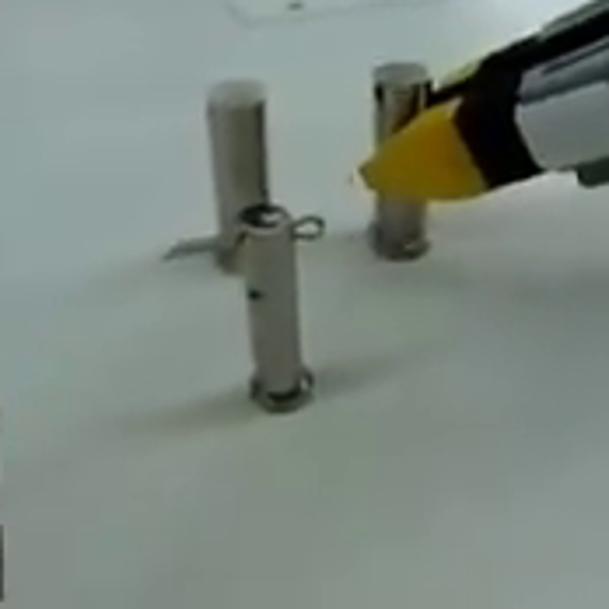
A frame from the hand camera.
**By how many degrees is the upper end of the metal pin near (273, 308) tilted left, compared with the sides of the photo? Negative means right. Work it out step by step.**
Ends: upper (265, 204); lower (282, 411)
Result: 5

